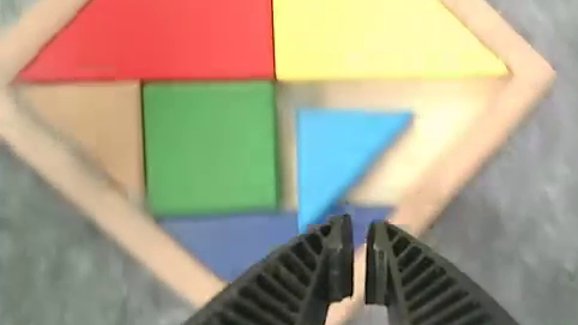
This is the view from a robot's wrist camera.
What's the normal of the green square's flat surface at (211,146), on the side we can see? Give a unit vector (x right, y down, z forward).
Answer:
x=-0.06, y=-0.01, z=-1.00
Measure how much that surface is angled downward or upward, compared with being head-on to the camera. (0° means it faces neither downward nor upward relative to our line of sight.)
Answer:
upward by 2°
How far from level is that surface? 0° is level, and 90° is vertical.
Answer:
2°
